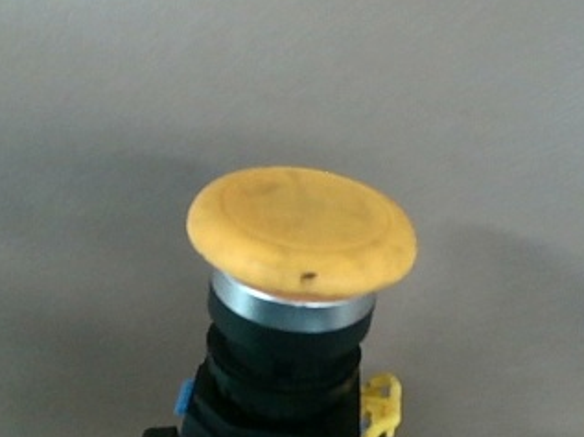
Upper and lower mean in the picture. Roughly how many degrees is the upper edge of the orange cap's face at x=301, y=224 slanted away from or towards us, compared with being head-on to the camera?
Away from us by 59 deg
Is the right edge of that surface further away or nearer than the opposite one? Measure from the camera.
Further away
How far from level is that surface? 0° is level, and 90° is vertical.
67 deg
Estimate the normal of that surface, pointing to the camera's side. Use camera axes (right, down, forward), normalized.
[0.08, -0.86, -0.50]
